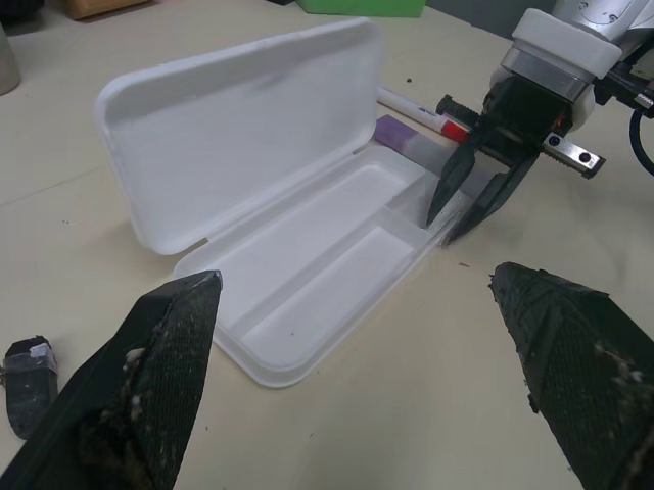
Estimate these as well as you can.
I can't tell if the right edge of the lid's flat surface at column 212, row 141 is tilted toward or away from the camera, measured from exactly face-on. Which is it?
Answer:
Away
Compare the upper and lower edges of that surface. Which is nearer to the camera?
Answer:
Upper
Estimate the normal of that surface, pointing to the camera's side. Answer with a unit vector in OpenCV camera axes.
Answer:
(0.82, 0.39, -0.42)
